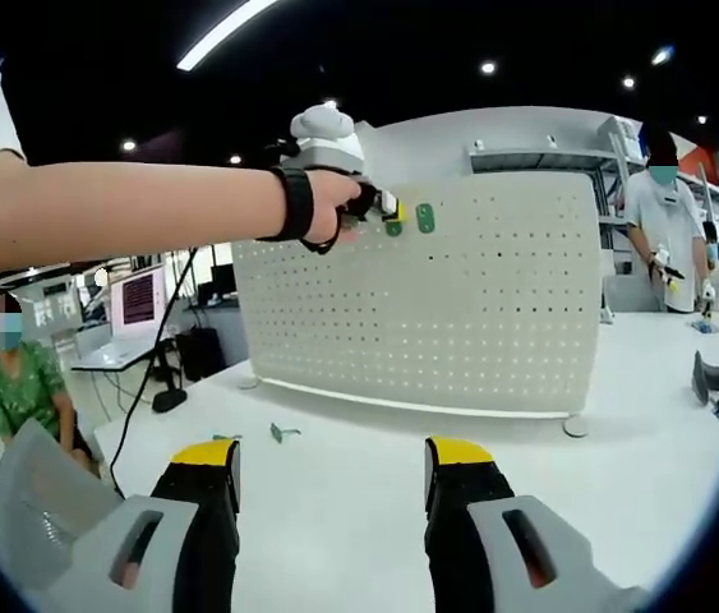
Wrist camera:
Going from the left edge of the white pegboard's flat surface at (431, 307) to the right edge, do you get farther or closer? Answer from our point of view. closer
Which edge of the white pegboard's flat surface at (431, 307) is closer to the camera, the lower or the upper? upper
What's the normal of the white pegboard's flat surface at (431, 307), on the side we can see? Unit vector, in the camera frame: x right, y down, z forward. x=-0.44, y=0.21, z=-0.87
